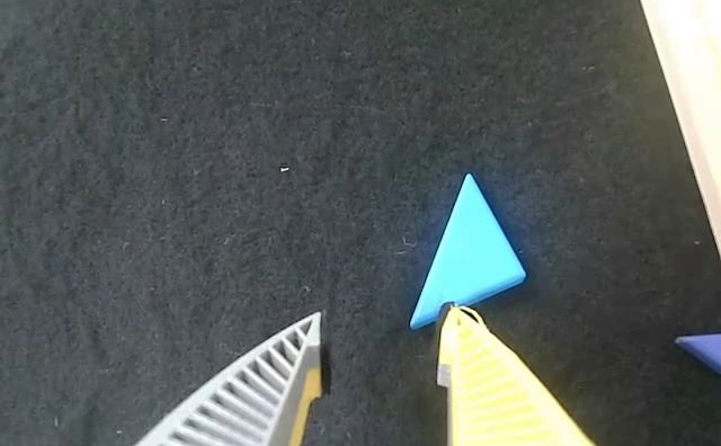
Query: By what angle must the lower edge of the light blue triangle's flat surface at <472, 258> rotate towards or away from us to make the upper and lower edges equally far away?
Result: Turn it 12° away from us
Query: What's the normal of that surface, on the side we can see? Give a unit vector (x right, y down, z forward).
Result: [-0.24, -0.27, -0.93]
